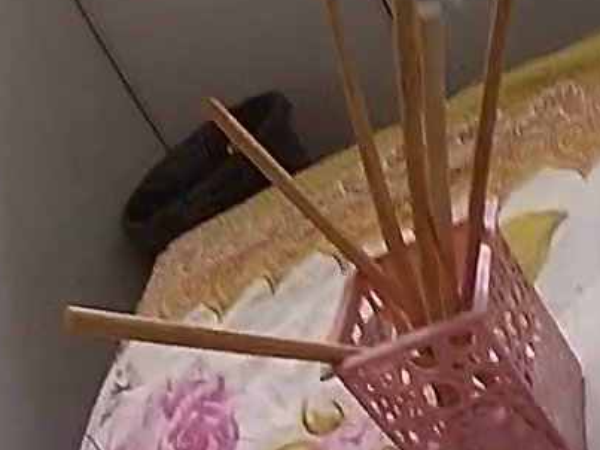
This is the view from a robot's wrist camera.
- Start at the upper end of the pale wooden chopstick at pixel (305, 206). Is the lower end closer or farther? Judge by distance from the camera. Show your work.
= Ends: lower (409, 308); upper (207, 100)
Axis, upper to lower (right, down, forward): [0.69, 0.66, -0.29]
Result: Closer.
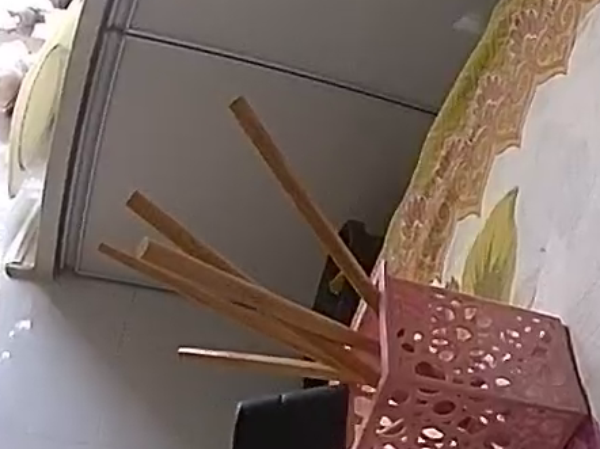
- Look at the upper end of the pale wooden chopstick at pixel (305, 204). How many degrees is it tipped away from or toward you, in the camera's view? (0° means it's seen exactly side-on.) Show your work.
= Ends: upper (234, 99); lower (380, 309)
Axis, lower to upper (right, down, forward): [-0.60, -0.80, 0.00]
Result: Away by 1 degree.
